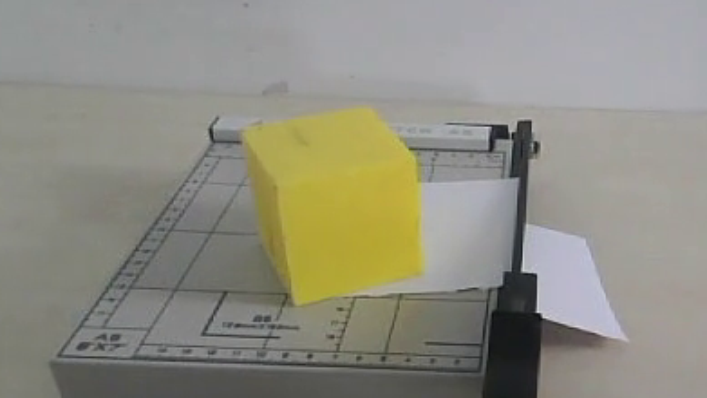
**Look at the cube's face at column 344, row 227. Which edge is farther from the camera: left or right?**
Right.

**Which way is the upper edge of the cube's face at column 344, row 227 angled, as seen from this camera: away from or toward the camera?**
Toward.

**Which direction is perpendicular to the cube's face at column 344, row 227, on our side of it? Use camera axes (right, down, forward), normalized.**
(0.32, 0.42, -0.85)

